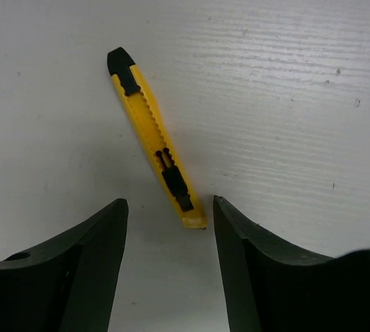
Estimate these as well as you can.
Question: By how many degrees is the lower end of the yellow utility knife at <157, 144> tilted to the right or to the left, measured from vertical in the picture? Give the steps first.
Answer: Ends: lower <197, 231>; upper <113, 50>
Result: 25° to the right.

